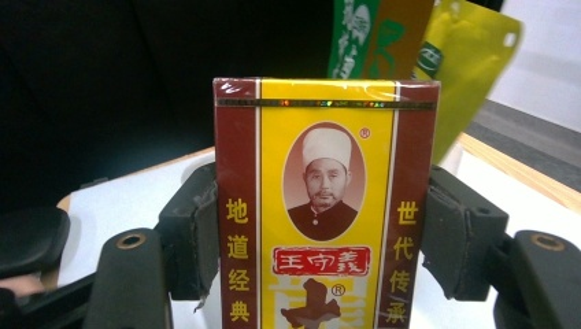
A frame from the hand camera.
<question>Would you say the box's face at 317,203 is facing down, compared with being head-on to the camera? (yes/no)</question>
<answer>Yes</answer>
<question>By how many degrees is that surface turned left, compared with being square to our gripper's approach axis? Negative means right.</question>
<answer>0</answer>
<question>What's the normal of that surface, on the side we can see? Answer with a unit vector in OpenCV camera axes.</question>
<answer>(0.01, 0.21, -0.98)</answer>
